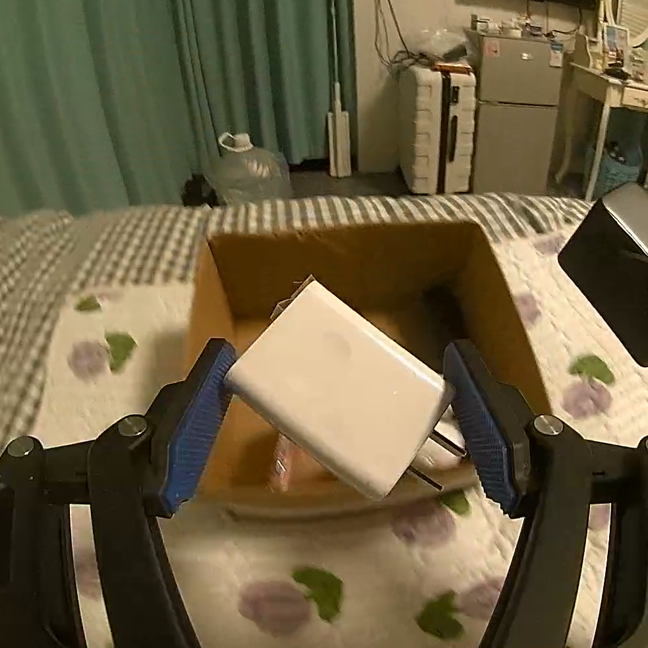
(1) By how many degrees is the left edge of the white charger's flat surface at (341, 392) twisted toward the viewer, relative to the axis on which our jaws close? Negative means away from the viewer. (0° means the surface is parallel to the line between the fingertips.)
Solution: 7
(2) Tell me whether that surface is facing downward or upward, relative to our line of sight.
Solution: Upward.
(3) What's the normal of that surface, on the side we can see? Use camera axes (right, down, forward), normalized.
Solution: (0.11, -0.35, -0.93)
